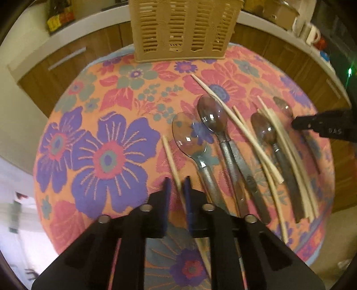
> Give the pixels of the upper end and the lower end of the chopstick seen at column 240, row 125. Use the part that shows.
column 191, row 74 and column 281, row 183
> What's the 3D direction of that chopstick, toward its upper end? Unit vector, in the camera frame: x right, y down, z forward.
[-0.50, -0.78, 0.37]
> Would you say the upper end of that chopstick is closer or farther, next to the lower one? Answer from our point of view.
Farther.
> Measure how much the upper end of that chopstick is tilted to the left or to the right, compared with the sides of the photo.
To the left by 39°.
